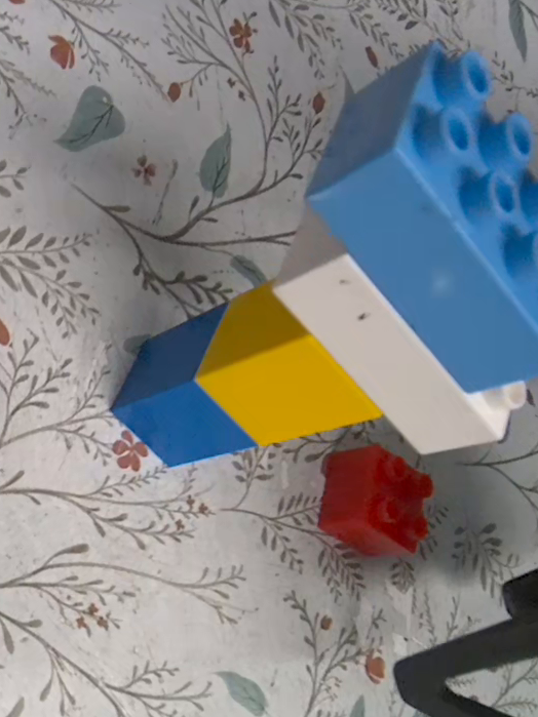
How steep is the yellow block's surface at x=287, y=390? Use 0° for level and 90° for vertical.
89°

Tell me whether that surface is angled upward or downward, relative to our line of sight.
down

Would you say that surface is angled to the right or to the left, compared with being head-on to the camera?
left

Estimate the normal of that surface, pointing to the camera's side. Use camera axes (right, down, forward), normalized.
(-0.30, 0.70, -0.64)

